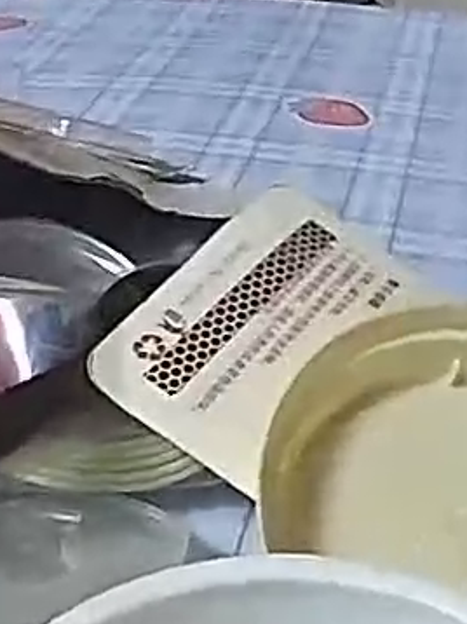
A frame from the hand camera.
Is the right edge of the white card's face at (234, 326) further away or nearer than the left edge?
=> further away
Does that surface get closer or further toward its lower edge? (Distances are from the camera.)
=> closer
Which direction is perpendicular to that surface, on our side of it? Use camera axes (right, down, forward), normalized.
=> x=0.18, y=-0.59, z=-0.79
